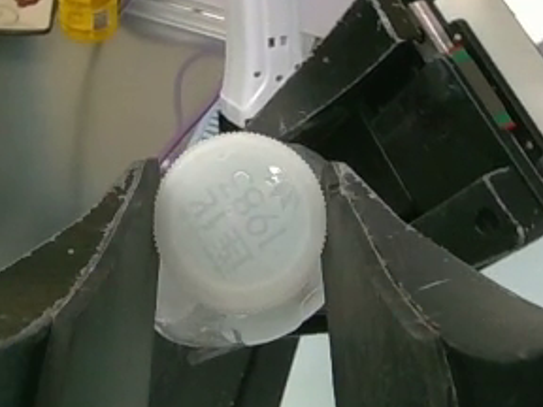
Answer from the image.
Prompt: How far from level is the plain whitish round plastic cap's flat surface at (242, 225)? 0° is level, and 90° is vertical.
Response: 31 deg

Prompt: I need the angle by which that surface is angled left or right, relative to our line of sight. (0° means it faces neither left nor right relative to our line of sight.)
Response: 3 deg right

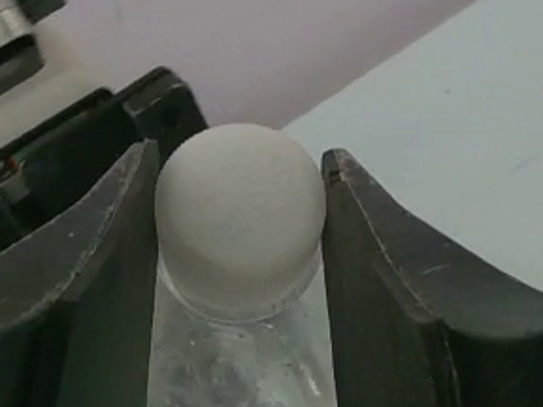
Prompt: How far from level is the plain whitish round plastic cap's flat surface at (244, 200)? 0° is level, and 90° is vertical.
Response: 38 deg

